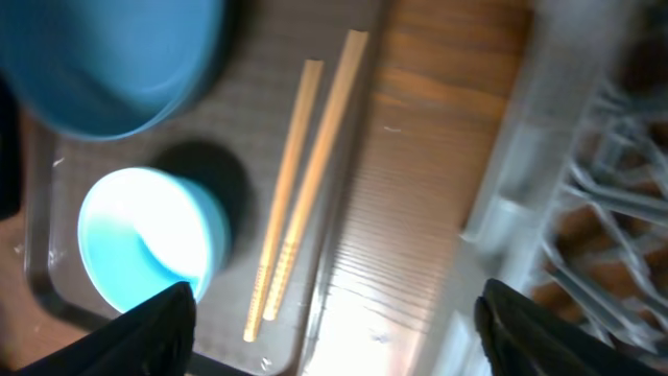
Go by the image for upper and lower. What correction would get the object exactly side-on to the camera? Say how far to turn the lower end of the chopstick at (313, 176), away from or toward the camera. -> turn it 12 degrees toward the camera
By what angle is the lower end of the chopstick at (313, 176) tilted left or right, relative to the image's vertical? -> 18 degrees left
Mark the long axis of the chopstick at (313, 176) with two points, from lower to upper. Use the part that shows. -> (267, 319) and (360, 30)
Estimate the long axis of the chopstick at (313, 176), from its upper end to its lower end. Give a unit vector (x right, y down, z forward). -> [-0.31, 0.93, 0.18]
